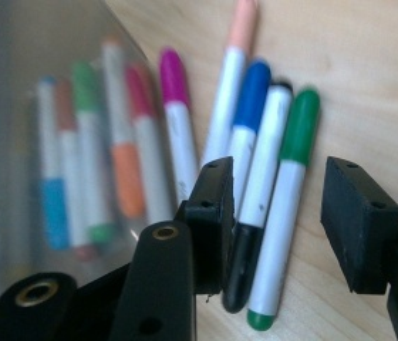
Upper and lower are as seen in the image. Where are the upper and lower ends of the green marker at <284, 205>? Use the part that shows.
<309, 88> and <257, 330>
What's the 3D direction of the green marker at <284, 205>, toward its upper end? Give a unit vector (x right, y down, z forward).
[0.24, -0.97, 0.09]
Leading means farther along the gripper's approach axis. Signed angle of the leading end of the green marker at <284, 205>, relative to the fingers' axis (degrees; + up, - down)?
64
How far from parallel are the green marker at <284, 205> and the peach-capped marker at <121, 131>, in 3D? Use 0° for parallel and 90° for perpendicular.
28°
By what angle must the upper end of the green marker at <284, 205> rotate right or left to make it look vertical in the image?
Turn it left by 12°
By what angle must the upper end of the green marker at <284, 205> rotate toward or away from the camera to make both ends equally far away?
Turn it toward the camera by 3°
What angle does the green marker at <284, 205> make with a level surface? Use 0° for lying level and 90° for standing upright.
2°
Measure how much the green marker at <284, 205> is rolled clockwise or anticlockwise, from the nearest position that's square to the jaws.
Clockwise by 14°
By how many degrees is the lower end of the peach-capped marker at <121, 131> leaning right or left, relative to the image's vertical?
Right by 7°
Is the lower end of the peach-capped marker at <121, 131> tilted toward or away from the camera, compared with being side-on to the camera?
Toward the camera
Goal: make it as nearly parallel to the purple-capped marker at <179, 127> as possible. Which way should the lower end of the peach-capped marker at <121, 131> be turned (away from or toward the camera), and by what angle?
Turn it away from the camera by 2°
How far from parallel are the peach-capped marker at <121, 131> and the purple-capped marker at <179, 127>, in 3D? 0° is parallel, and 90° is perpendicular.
3°
